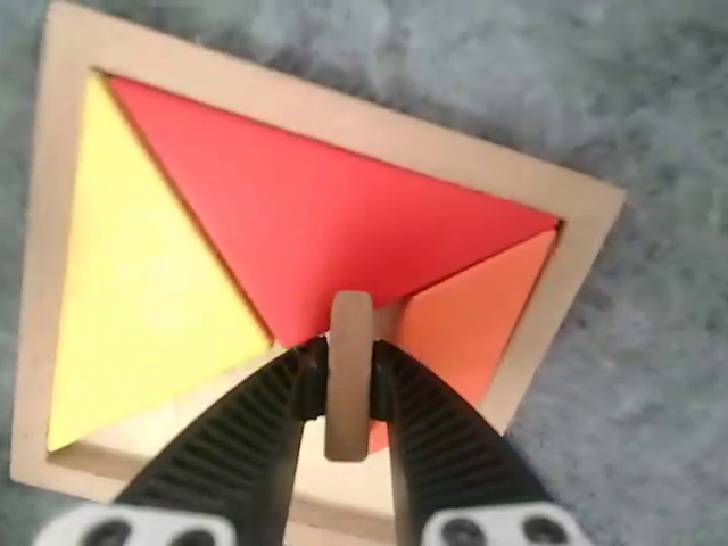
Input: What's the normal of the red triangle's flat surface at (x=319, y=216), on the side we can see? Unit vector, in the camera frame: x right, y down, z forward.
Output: (0.00, 0.37, -0.93)
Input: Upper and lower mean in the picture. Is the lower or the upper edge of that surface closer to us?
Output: upper
